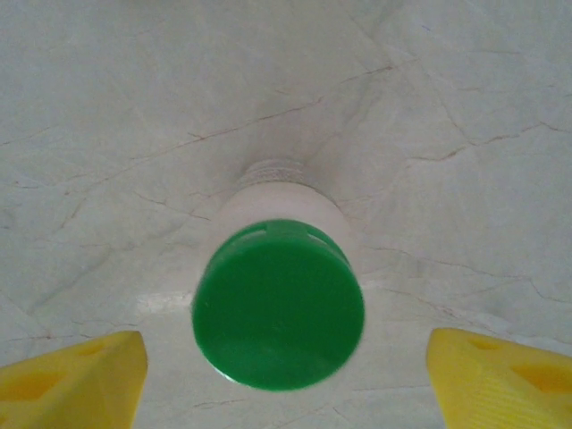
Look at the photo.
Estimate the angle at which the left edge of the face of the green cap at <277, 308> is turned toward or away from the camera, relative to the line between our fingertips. Toward the camera by 1°
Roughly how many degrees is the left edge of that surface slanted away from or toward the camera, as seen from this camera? 0°
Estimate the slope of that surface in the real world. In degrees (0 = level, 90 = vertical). 4°
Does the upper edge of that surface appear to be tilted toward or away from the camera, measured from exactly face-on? Toward the camera
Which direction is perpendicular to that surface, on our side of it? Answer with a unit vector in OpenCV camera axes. x=0.02, y=0.20, z=-0.98
